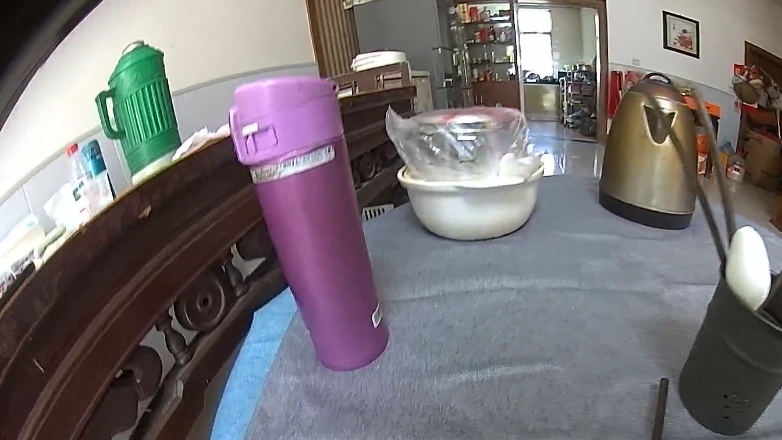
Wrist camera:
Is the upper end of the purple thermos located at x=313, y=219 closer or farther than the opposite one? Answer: Closer
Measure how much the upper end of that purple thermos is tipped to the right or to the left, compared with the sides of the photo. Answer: Left by 15°
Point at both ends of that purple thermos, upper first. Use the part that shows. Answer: x=280, y=72 and x=361, y=368
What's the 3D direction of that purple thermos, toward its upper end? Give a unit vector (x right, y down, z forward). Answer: [-0.16, -0.90, -0.40]
